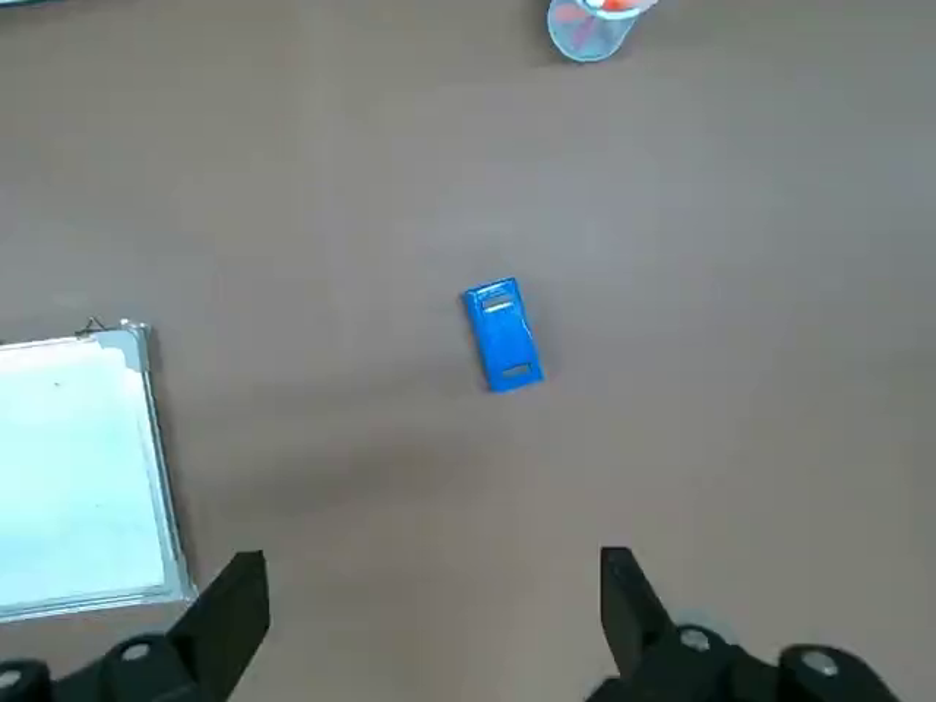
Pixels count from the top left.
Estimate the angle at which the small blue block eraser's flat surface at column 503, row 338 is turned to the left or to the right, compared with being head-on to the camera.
right by 4 degrees
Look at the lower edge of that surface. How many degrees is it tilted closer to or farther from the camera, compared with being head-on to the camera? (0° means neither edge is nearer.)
farther by 2 degrees
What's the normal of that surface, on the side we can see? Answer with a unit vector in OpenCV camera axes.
[0.01, 0.05, -1.00]
